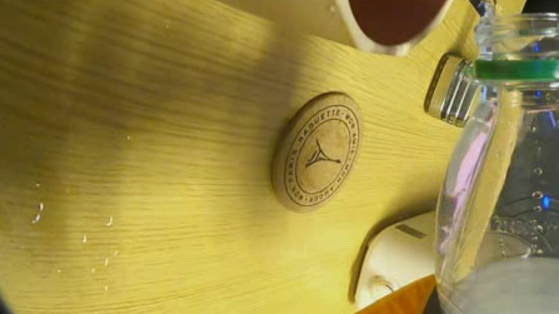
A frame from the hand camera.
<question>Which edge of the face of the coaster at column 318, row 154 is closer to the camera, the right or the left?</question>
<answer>the left edge</answer>
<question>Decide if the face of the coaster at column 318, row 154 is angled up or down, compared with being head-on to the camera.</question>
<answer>down</answer>
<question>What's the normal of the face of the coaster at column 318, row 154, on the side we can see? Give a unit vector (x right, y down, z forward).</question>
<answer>x=0.68, y=0.35, z=-0.65</answer>
